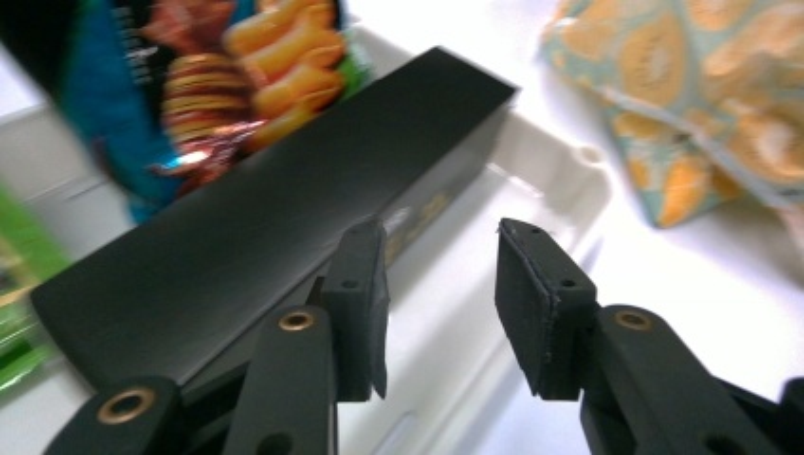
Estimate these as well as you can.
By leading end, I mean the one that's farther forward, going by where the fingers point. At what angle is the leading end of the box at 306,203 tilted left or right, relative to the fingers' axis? 44° right
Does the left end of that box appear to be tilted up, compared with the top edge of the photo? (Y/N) N
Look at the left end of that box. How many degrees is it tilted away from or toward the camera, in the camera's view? 33° toward
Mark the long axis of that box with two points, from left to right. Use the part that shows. 70,362 and 504,72
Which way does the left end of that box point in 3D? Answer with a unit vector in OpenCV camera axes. [-0.65, 0.55, -0.53]
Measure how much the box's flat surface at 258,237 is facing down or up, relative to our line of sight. 33° up
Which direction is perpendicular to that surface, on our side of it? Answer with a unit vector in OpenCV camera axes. [0.15, -0.56, -0.81]
